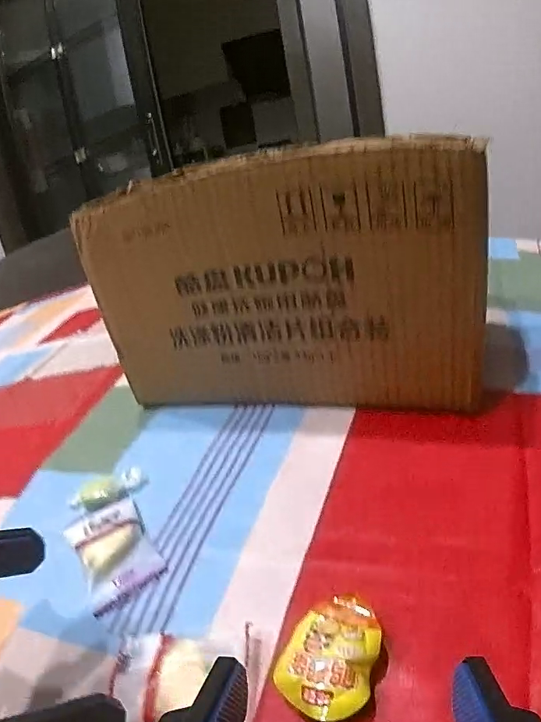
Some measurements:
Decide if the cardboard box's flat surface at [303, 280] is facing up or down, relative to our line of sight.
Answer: down
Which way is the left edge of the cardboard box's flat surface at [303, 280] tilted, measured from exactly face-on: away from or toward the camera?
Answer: away
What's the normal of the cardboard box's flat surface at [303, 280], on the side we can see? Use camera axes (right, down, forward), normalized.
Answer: [-0.34, 0.51, -0.79]
